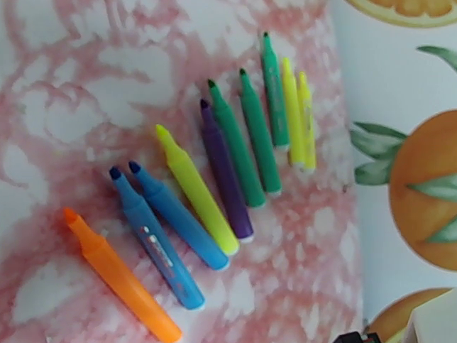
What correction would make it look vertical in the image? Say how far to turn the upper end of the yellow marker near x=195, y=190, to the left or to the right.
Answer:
turn it right by 31 degrees
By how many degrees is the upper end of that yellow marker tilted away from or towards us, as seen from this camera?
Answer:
towards by 30 degrees
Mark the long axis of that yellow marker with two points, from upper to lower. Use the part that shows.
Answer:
x=156, y=125 and x=234, y=254
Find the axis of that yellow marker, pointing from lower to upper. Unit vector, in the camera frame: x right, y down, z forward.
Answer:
(-0.42, -0.76, -0.49)
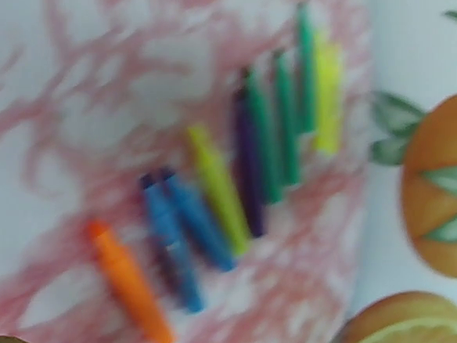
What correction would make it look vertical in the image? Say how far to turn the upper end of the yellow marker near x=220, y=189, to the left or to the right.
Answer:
turn it right by 23 degrees
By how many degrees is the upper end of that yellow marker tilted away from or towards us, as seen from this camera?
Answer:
towards by 40 degrees
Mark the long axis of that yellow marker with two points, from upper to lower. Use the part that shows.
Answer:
x=191, y=126 and x=245, y=252
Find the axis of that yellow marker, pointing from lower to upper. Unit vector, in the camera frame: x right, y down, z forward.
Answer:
(-0.33, -0.72, -0.61)
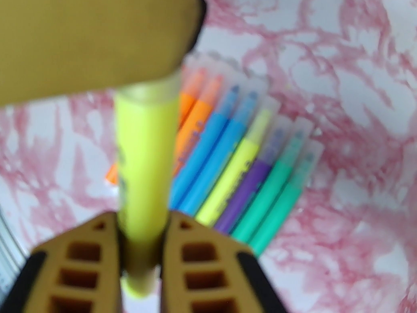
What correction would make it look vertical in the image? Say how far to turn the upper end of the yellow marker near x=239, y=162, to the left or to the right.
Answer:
turn it left by 29 degrees
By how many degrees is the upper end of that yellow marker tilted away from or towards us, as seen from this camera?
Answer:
towards by 2 degrees
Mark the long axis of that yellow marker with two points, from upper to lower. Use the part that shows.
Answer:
x=272, y=98 and x=201, y=223
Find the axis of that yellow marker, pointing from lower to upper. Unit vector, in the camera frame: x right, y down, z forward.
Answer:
(0.49, -0.87, -0.07)
